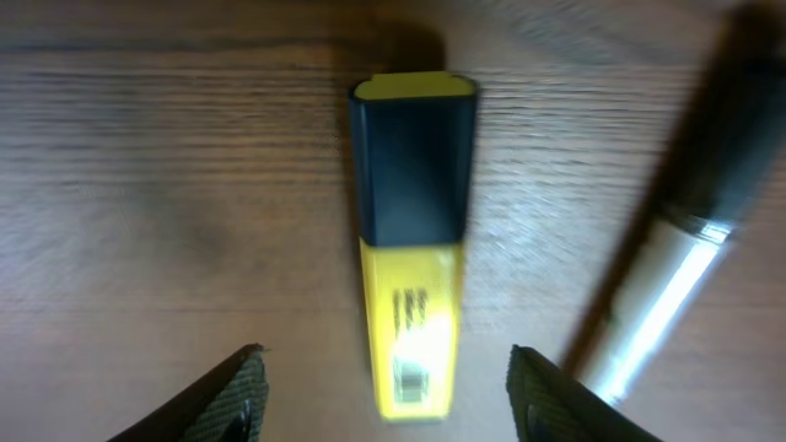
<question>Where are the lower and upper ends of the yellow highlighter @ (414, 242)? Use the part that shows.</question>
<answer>(412, 420) and (416, 72)</answer>
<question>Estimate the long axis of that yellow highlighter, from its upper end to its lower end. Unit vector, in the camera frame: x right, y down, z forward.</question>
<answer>x=0.02, y=0.81, z=0.58</answer>
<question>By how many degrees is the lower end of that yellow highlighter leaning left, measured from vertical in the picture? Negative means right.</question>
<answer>1</answer>
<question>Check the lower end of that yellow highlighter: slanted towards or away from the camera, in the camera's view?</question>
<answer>Away.</answer>
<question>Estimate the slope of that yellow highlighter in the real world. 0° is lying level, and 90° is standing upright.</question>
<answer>1°.</answer>
